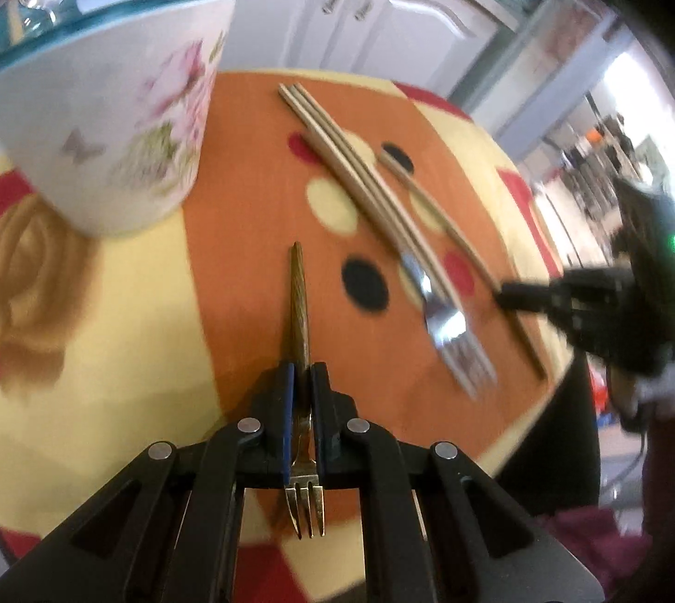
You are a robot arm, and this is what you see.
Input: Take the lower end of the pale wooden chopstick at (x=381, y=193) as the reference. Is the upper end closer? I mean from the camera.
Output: No
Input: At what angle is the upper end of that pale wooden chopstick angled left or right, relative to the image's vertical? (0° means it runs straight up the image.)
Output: Left by 37°
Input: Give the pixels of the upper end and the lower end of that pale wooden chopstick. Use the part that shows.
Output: (x=288, y=87) and (x=457, y=313)
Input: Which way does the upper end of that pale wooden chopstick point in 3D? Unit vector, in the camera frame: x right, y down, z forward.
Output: [-0.50, -0.86, 0.10]
